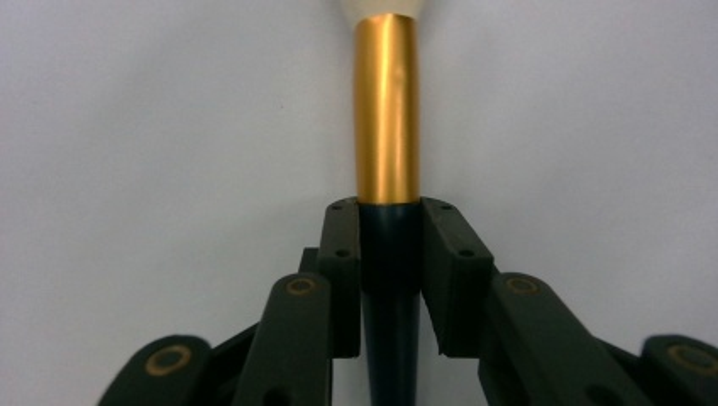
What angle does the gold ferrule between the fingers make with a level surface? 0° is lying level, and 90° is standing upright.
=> 5°.
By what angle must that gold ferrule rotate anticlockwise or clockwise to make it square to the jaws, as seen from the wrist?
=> Turn it 2° clockwise.
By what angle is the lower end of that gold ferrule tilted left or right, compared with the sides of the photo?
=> 1° right.
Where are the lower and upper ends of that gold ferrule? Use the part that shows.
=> (x=387, y=203) and (x=383, y=15)
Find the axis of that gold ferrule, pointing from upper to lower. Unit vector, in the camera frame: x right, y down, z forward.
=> (0.03, 0.99, 0.12)
